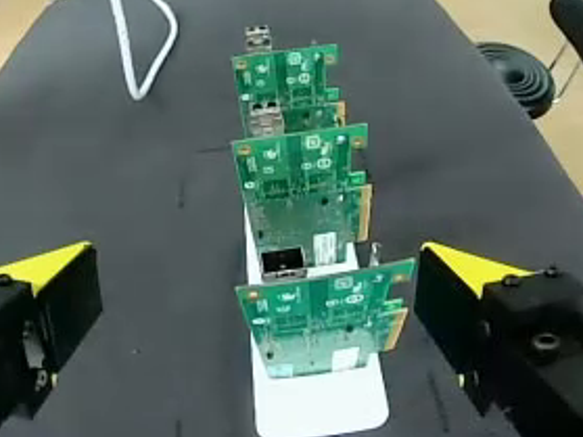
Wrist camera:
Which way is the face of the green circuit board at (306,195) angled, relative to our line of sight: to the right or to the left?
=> To the right
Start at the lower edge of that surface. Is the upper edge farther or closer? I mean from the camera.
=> Closer
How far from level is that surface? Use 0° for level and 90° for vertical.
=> 89 degrees
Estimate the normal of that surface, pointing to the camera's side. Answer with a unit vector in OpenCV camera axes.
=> (0.11, 0.78, -0.62)
